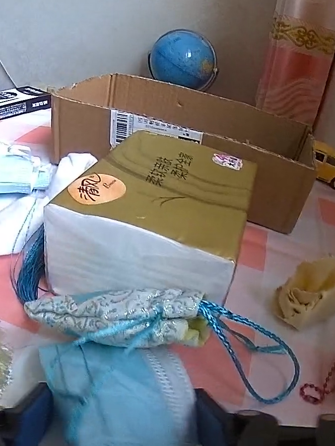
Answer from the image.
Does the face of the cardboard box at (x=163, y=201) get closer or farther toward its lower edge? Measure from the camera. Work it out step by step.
Normal (right, down, forward): x=0.17, y=-0.82, z=-0.55
Result: Closer

